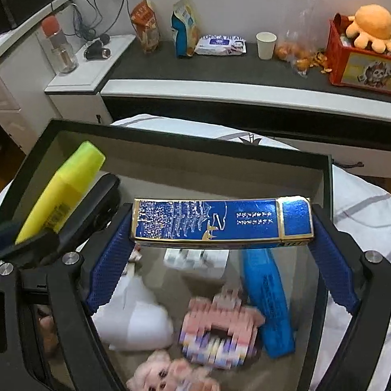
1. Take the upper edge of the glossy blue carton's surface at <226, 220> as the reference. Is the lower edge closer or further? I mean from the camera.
closer
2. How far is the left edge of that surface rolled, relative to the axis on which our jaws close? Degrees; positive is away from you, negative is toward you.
2
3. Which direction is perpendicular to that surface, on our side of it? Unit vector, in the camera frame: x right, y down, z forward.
(-0.12, -0.38, -0.92)
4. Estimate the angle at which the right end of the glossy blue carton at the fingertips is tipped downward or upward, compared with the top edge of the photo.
1° up
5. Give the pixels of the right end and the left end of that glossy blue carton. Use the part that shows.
<314, 220> and <131, 223>
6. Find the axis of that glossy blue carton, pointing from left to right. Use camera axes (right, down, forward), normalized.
(0.99, -0.01, -0.13)
